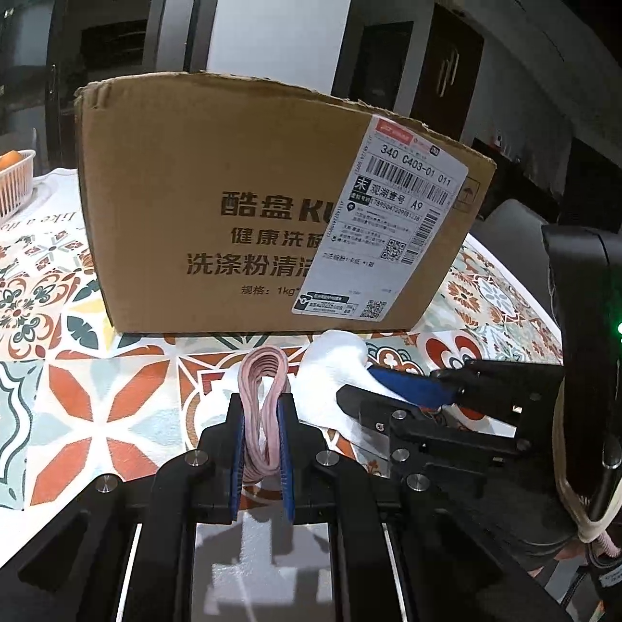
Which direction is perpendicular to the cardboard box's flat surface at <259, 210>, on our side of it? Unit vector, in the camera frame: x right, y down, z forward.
(0.27, 0.68, -0.68)
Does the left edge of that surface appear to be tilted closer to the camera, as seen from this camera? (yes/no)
yes
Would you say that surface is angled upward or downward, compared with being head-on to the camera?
down
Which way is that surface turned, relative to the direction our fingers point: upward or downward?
down
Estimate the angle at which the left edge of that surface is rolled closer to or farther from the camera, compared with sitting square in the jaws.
9 degrees closer
